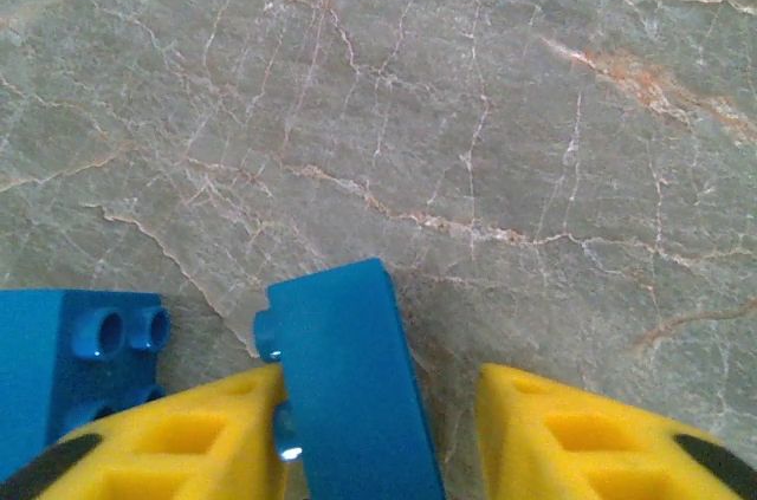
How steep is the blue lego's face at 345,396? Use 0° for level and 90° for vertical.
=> 2 degrees.
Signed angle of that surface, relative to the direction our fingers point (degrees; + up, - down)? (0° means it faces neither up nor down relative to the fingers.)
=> 39
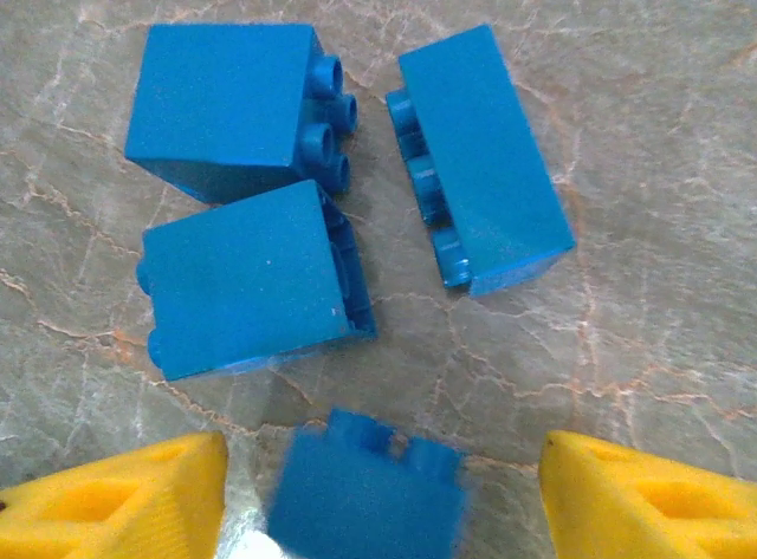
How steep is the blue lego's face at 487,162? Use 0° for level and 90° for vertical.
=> 1 degree.
